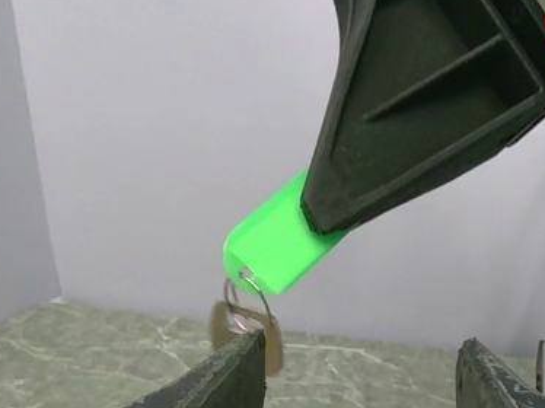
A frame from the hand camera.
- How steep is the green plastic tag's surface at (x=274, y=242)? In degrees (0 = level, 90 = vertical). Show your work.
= Normal (right, down, forward): x=0.13, y=-0.42, z=-0.90
Up: x=-0.04, y=-0.97, z=-0.24
Result: 52°.
